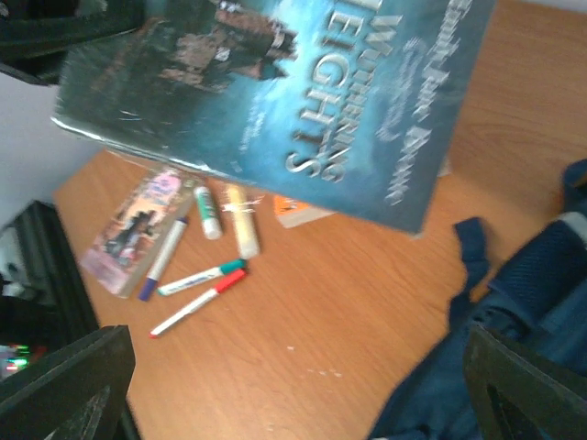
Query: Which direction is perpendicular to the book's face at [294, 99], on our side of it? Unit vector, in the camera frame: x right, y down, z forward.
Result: x=-0.02, y=0.10, z=-0.99
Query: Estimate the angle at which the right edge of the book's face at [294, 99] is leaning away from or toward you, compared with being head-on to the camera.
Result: Toward me by 1°
